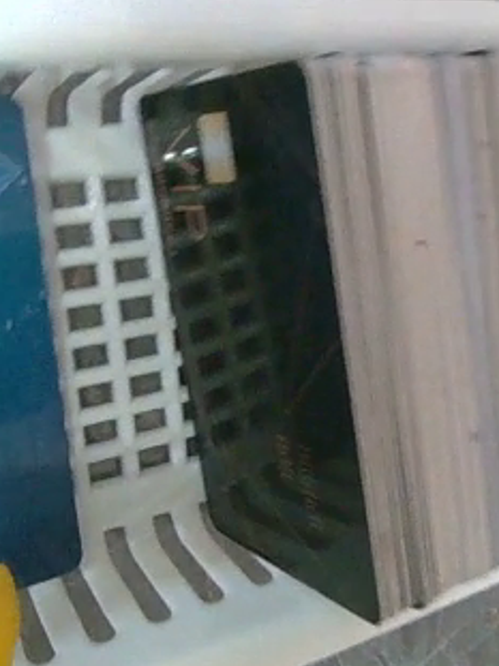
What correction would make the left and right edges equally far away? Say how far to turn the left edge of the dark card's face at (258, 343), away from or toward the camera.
turn it toward the camera by 59°
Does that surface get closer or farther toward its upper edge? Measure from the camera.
closer
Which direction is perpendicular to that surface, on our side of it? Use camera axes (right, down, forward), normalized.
(-0.84, 0.24, -0.49)
